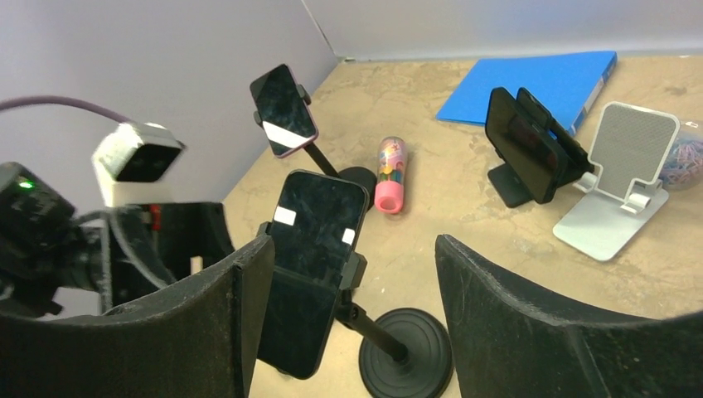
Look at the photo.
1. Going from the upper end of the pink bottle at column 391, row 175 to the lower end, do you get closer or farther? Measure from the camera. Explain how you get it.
Ends: lower column 387, row 213; upper column 394, row 137
Axis, upper to lower (right, down, forward): (-0.13, 0.84, -0.53)
Result: closer
